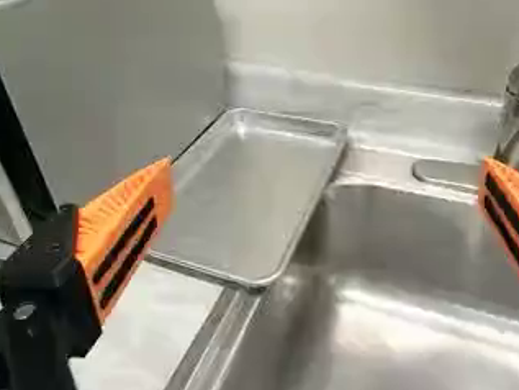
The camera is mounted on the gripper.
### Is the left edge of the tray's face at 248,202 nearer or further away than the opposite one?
further away

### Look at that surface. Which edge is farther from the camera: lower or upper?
upper

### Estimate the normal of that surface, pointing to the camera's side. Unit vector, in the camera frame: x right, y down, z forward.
x=-0.11, y=-0.72, z=-0.68

